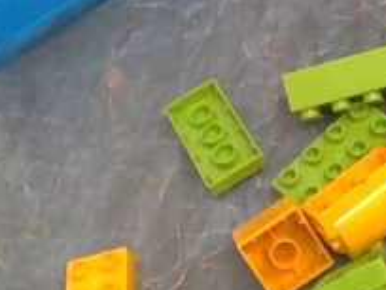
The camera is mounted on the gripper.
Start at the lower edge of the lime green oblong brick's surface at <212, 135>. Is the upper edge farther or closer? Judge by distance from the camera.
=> farther
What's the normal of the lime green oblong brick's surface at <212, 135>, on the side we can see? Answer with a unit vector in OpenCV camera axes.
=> [-0.35, -0.56, -0.75]
